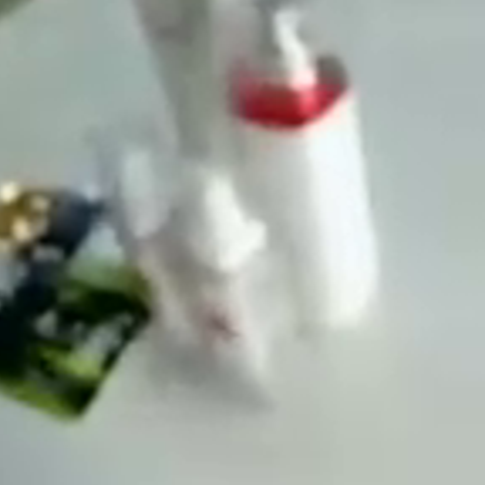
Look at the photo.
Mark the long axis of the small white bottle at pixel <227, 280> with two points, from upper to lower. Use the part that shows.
<199, 165> and <253, 395>
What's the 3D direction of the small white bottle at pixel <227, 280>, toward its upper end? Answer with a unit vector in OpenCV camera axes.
(-0.17, -0.80, -0.57)
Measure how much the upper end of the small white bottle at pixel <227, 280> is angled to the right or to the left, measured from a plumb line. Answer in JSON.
{"direction": "right", "degrees": 3}
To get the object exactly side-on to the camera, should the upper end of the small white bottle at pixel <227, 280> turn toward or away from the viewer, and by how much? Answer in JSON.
{"turn": "away", "degrees": 39}
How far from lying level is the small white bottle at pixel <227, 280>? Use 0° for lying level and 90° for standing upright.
84°
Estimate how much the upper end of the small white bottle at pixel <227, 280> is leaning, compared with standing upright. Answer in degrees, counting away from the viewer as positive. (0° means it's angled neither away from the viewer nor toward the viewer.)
5
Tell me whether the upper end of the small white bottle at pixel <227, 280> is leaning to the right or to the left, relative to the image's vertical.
Left
